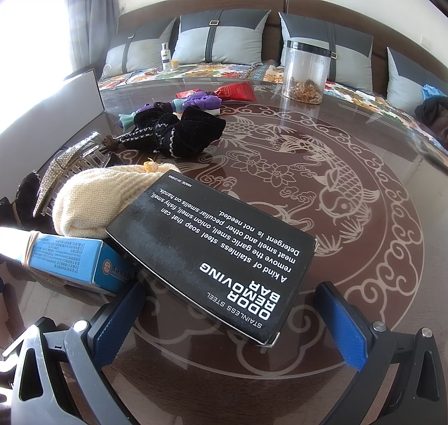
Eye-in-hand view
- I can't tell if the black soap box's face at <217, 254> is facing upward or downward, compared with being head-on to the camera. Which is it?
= Upward
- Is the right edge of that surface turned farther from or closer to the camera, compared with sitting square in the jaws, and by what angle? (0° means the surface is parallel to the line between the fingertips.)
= 0°
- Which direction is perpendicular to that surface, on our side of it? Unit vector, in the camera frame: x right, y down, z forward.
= x=-0.02, y=-0.62, z=-0.79
